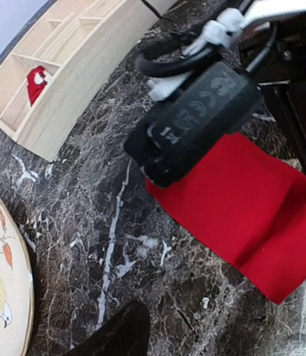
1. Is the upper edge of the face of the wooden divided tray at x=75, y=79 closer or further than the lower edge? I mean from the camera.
closer
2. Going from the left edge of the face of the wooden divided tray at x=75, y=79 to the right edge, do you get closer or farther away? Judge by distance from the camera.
farther away
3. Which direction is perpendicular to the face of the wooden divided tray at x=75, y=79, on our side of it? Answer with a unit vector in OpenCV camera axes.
x=0.77, y=0.39, z=-0.50
